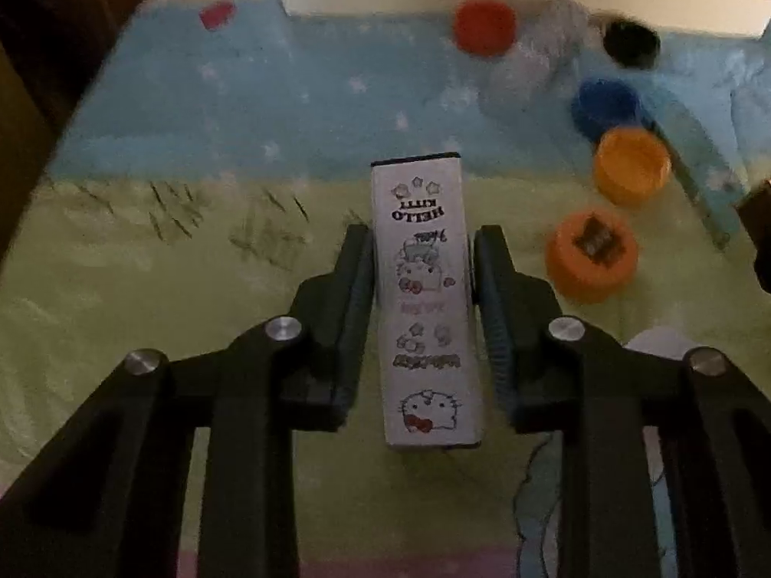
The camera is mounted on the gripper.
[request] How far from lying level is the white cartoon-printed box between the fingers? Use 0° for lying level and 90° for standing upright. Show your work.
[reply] Ends: lower x=436, y=448; upper x=412, y=156
Axis, upper to lower (right, down, forward): x=0.06, y=1.00, z=-0.05
Up: x=-0.02, y=-0.37, z=-0.93
Result: 19°
